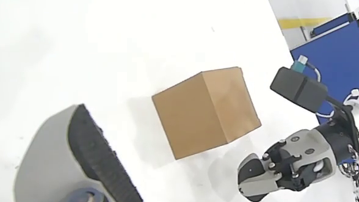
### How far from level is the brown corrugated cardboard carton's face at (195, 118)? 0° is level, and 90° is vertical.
85 deg

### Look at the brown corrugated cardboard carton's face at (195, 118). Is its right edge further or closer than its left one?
Closer

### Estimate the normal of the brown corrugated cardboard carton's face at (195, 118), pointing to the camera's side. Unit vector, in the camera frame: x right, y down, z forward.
(-0.61, 0.14, -0.78)

